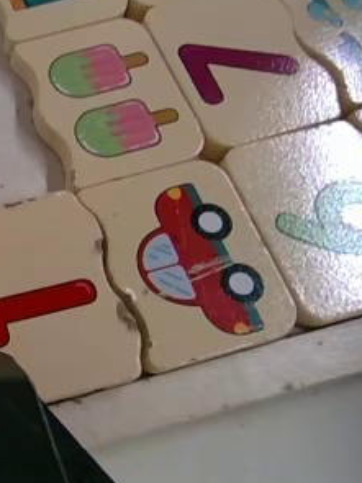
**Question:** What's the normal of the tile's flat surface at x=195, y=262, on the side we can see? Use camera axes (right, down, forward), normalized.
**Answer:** (0.34, -0.41, -0.85)

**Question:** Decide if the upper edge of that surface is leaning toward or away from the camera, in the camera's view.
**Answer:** away

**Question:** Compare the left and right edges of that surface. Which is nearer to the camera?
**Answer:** left

